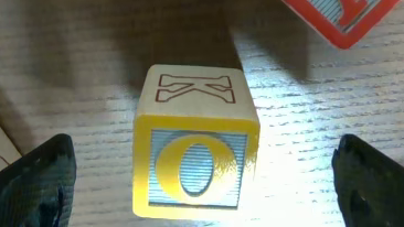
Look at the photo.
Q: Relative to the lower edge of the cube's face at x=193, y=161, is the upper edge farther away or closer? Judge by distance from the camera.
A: closer
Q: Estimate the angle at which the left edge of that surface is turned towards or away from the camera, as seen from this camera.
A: 1 degree towards the camera
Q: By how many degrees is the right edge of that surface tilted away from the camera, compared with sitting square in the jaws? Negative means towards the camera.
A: 2
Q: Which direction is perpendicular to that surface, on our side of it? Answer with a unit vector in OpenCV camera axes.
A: (0.03, 0.48, -0.88)
